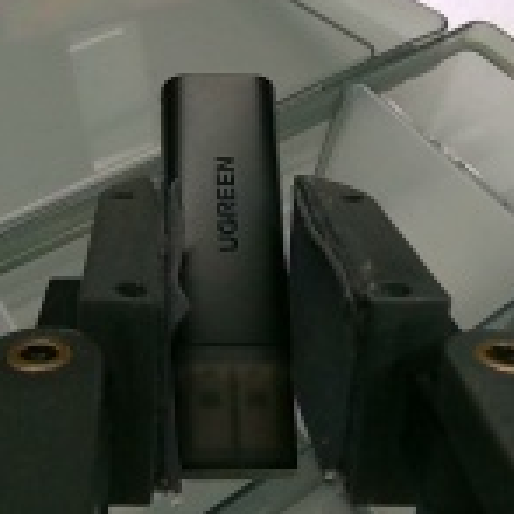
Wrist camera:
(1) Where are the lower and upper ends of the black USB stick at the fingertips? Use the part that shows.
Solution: (237, 474) and (225, 76)
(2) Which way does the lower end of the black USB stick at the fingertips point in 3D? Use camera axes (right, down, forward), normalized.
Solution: (0.04, 0.95, -0.29)
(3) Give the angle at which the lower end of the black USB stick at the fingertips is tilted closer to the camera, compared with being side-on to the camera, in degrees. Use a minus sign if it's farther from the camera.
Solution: 17
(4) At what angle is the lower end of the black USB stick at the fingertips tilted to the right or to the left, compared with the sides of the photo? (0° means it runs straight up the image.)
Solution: to the right by 2°
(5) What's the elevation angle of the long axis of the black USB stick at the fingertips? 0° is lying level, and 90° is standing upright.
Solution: 18°
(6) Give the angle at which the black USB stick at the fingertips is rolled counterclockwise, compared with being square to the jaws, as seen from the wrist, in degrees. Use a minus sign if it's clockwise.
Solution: 1
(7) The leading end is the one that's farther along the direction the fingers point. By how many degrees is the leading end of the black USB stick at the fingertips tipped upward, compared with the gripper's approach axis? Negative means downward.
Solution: 54
